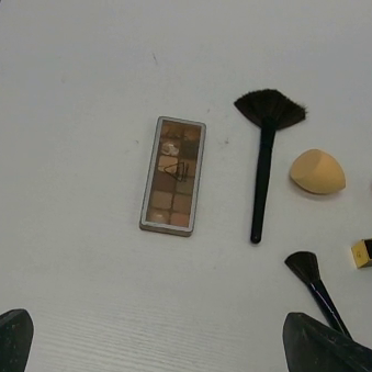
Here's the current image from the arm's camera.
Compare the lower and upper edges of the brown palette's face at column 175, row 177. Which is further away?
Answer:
upper
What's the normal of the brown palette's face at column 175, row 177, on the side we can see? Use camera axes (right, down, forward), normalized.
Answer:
[0.10, -0.51, -0.85]
